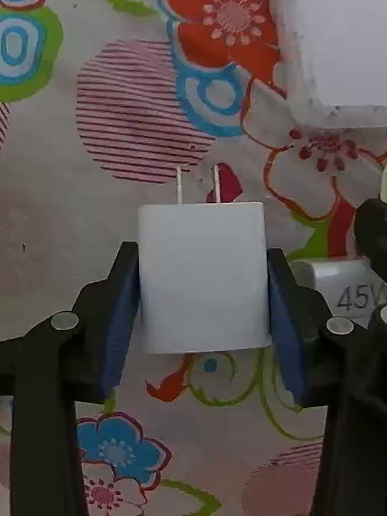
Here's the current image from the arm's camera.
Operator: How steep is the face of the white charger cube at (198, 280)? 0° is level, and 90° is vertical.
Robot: 5 deg
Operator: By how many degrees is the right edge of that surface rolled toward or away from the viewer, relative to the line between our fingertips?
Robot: 1 deg away
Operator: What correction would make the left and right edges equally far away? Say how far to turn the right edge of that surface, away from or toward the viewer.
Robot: turn it 1 deg toward the viewer
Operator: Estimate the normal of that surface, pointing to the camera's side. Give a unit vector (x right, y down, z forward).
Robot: (0.01, -0.01, -1.00)
